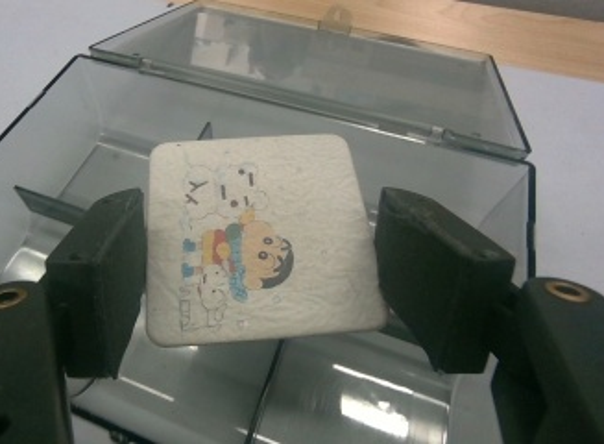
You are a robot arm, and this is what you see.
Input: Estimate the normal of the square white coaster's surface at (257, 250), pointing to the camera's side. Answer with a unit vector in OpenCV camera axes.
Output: x=0.16, y=-0.42, z=-0.89
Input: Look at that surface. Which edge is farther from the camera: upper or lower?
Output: the upper edge
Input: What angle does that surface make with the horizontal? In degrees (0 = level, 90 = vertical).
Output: 8 deg
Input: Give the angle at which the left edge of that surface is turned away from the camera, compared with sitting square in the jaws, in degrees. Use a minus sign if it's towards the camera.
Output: 0
